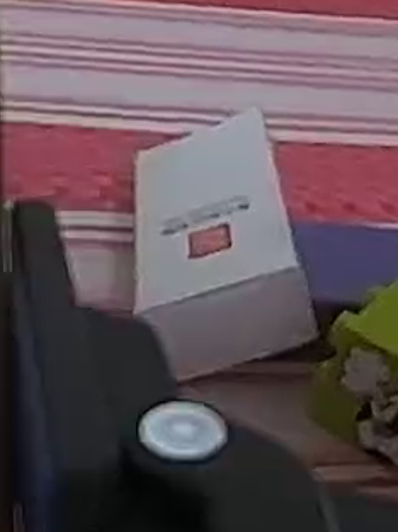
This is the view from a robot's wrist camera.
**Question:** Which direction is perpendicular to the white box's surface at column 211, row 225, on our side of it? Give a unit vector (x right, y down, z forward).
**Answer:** [-0.33, -0.72, -0.61]

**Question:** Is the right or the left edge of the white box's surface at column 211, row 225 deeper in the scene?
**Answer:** Left

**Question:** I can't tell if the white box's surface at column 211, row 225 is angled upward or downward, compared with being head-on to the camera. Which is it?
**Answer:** Up

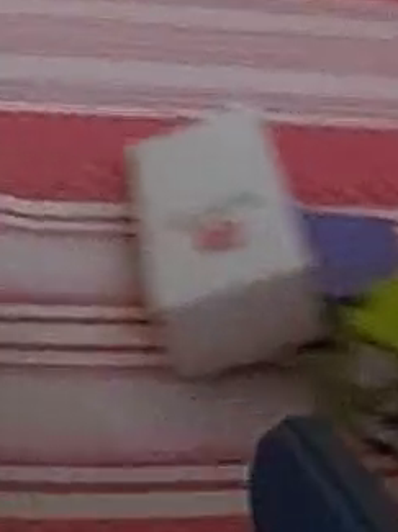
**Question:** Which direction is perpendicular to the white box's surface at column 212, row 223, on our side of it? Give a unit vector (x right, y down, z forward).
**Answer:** [-0.30, -0.68, -0.67]

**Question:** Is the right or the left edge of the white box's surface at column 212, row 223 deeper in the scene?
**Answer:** Left

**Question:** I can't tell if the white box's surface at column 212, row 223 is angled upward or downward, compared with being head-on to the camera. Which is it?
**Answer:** Up

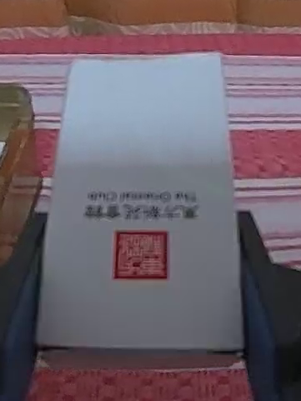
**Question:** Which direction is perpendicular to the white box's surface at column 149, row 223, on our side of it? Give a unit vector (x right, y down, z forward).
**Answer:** [-0.01, -0.45, -0.89]

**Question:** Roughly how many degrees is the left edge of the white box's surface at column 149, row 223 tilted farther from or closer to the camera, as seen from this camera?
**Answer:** 1 deg farther

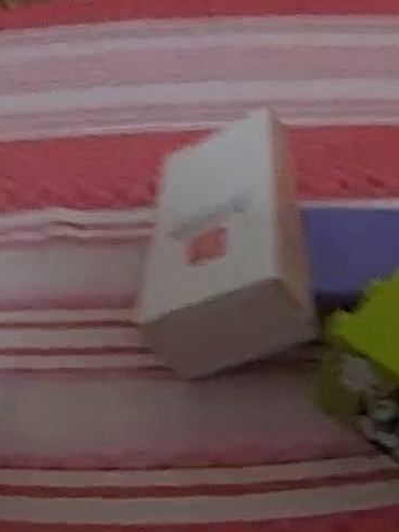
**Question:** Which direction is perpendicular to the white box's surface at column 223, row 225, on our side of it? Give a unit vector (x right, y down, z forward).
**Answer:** [-0.53, -0.62, -0.58]

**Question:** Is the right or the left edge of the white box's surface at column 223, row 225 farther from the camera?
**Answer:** Left

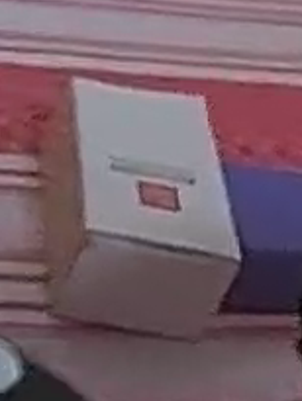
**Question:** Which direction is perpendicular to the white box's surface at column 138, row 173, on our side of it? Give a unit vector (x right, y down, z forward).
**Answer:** [0.29, -0.81, -0.51]

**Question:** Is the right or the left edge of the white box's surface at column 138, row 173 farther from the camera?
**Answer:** Right

